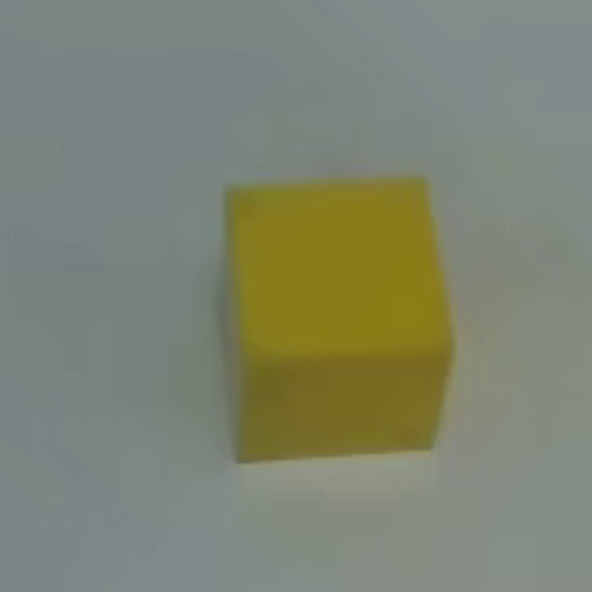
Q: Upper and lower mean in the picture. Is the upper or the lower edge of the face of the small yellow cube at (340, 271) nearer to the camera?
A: the lower edge
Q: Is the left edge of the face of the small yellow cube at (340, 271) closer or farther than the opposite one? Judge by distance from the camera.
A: closer
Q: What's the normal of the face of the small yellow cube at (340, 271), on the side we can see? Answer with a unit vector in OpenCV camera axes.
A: x=0.10, y=-0.54, z=-0.83
